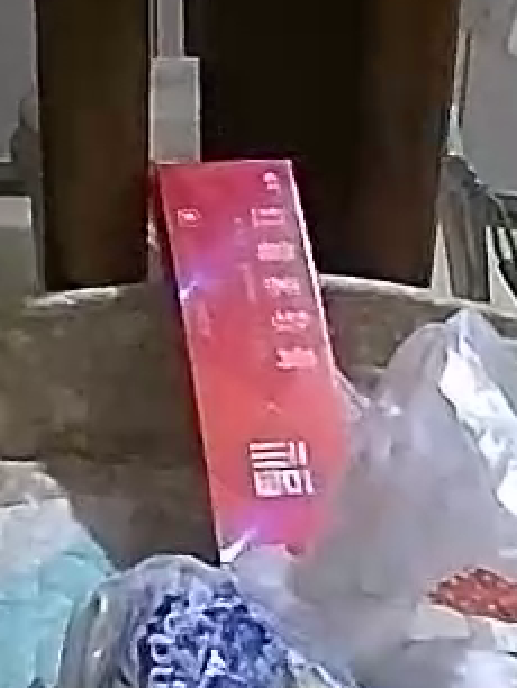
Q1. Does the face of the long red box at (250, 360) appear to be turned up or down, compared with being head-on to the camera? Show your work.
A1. Normal (right, down, forward): (0.10, -0.49, -0.86)
Result: Up

